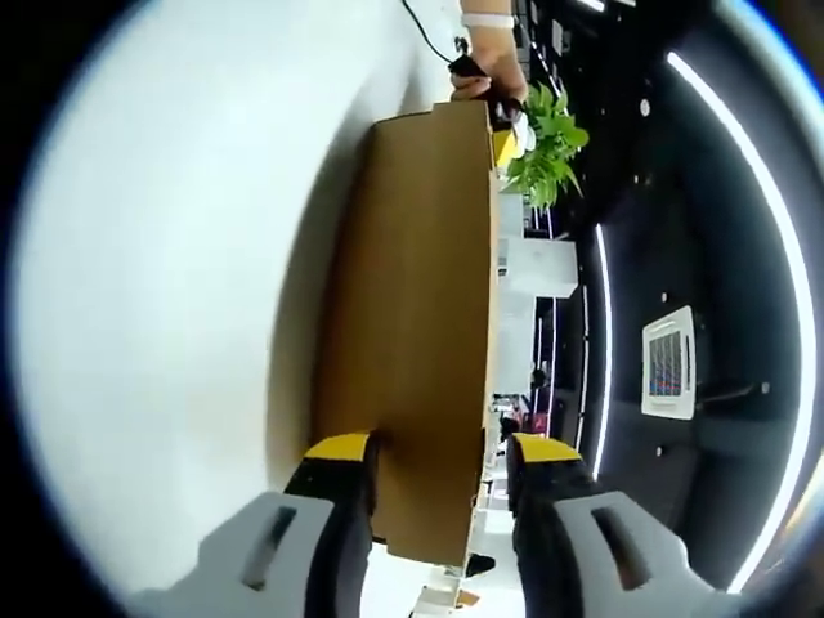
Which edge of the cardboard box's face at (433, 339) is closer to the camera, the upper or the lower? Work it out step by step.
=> Normal (right, down, forward): [-0.40, -0.25, -0.88]
Result: The lower edge.
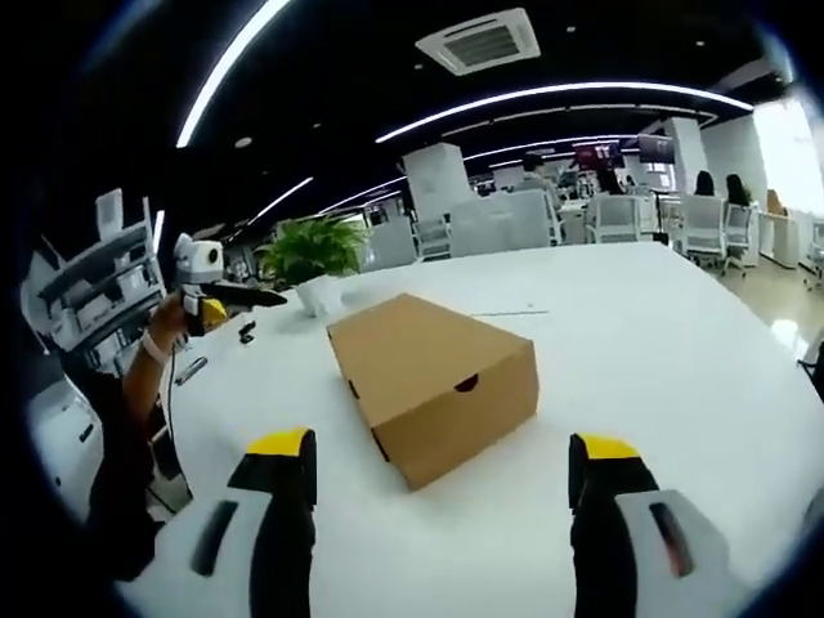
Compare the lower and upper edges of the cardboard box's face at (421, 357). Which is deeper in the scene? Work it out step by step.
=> Normal (right, down, forward): [-0.26, -0.91, -0.31]
Result: The upper edge.
